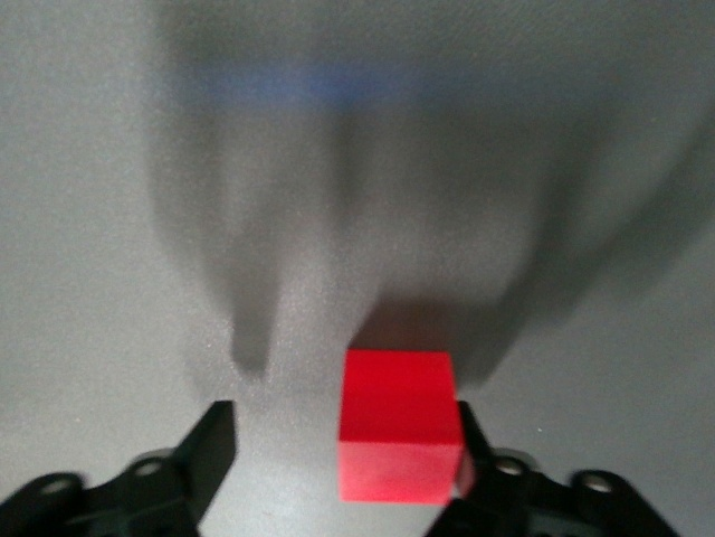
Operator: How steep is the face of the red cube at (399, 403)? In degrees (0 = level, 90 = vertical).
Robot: 89°
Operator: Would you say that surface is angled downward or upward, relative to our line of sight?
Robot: Up
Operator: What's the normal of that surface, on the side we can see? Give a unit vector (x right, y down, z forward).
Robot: x=-0.02, y=-0.83, z=-0.56
